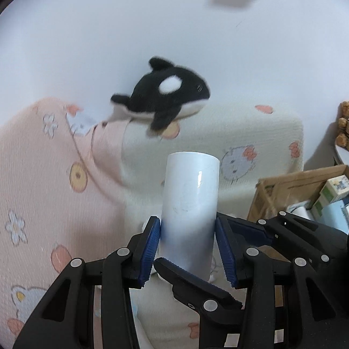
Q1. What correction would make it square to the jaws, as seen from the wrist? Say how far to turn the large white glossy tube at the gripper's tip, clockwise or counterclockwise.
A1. Turn it counterclockwise by 5 degrees

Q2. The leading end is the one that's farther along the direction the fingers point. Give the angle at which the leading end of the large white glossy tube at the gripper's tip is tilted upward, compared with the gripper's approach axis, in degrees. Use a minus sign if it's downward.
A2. 68

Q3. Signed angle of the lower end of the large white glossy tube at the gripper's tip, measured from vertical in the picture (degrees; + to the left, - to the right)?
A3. 5

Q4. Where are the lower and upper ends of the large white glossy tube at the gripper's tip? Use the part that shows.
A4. (184, 279) and (196, 152)

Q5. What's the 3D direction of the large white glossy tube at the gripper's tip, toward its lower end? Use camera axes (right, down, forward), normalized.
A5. (-0.10, 0.99, -0.13)

